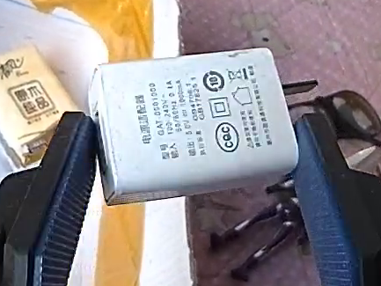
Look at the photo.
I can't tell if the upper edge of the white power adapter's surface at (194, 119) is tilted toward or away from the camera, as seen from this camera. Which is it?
away
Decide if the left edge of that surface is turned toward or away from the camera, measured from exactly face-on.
toward
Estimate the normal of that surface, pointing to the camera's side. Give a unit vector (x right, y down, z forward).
[0.19, -0.27, -0.94]
